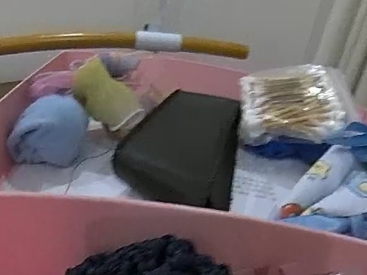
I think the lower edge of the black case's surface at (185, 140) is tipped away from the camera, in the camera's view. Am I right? Nope.
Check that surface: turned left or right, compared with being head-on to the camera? Right.
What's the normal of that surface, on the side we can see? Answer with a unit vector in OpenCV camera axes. x=0.17, y=-0.87, z=-0.47
